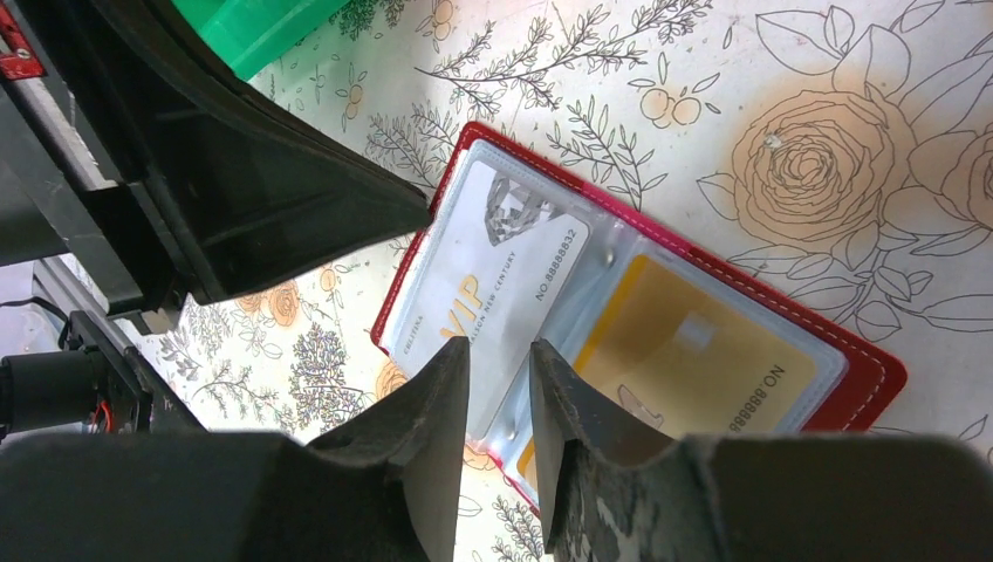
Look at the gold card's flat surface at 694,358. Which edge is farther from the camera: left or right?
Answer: left
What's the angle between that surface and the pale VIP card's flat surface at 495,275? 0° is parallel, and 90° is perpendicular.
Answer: 3 degrees
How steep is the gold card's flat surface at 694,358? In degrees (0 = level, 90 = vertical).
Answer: 4 degrees
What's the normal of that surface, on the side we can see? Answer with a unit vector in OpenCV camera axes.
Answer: (-0.55, 0.01, -0.83)
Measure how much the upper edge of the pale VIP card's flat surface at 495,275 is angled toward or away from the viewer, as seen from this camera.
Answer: toward by 1 degree
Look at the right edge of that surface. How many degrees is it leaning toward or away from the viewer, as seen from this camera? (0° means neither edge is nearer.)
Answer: toward by 37 degrees
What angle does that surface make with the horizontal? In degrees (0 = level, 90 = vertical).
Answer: 2 degrees
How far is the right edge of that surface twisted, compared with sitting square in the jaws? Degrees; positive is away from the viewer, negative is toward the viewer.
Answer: -36
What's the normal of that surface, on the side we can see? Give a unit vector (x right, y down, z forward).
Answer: (-0.60, 0.02, -0.80)
